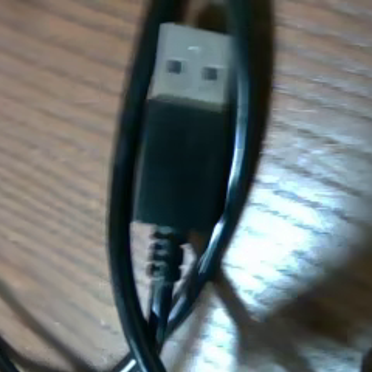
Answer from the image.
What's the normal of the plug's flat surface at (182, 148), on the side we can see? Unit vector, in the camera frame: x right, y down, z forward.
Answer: (-0.06, 0.05, -1.00)
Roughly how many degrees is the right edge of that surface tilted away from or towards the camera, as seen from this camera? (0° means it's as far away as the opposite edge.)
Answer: 4° towards the camera
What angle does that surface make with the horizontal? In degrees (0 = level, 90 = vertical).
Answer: 29°
